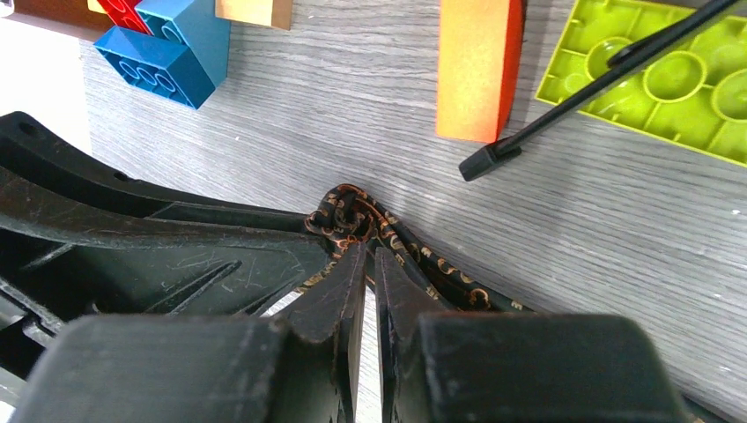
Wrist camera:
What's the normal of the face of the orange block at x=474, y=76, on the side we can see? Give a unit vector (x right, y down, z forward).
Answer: (-0.63, 0.32, -0.71)
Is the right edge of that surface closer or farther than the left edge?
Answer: Closer.
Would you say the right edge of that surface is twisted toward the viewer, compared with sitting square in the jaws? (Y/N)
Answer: Y
